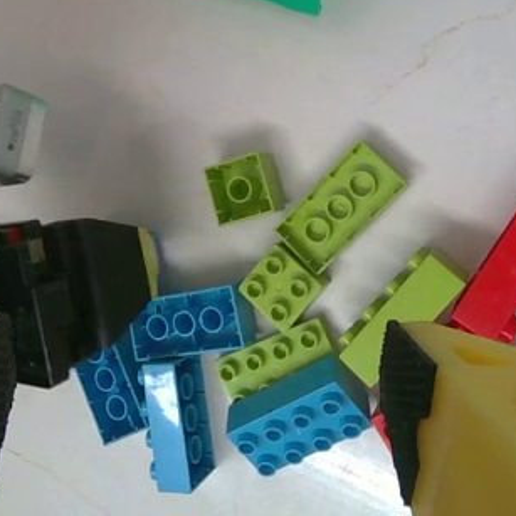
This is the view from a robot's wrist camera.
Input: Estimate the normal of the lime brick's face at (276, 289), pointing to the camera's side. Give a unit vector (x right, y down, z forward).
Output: (-0.33, 0.12, -0.94)
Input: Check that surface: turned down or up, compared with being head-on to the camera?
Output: down
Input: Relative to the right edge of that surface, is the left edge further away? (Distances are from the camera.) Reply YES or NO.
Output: YES
